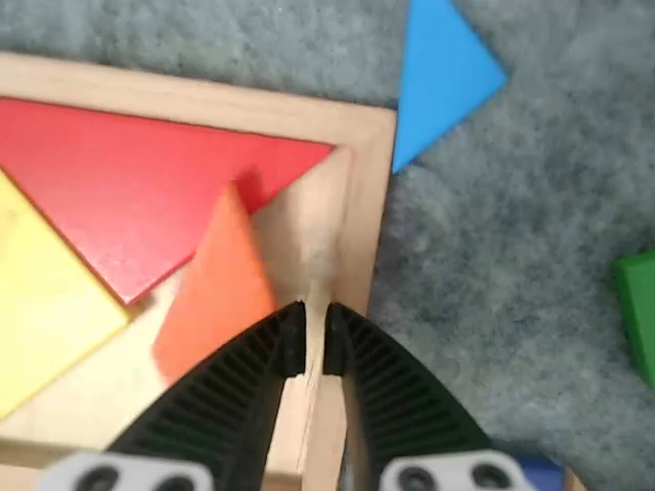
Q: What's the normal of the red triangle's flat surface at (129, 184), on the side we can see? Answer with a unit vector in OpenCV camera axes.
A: (-0.03, 0.16, -0.99)
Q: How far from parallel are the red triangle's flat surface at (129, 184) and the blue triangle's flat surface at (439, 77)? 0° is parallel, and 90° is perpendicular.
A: 3°
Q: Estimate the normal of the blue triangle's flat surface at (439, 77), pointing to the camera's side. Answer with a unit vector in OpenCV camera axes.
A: (-0.07, 0.20, -0.98)
